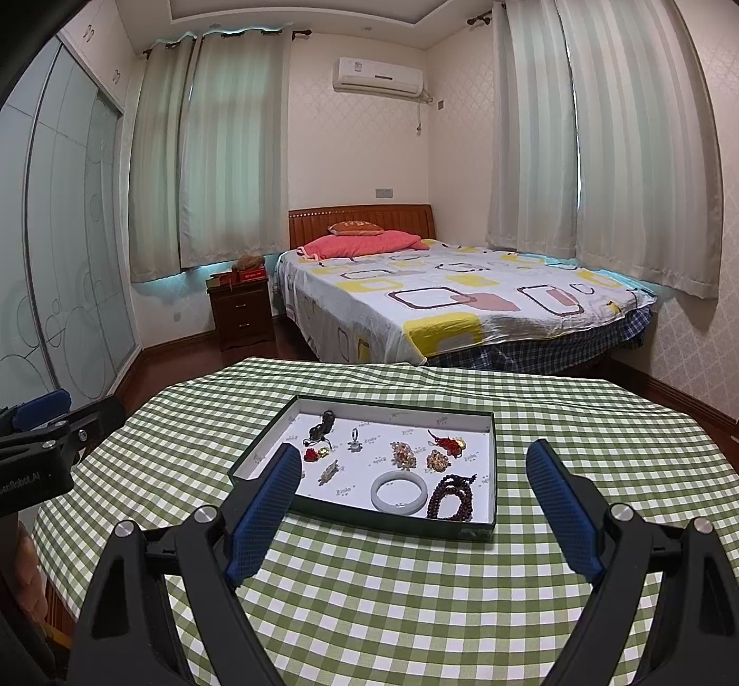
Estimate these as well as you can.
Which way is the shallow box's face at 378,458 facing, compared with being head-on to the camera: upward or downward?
up
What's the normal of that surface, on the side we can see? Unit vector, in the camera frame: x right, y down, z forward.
[-0.07, -0.93, -0.37]
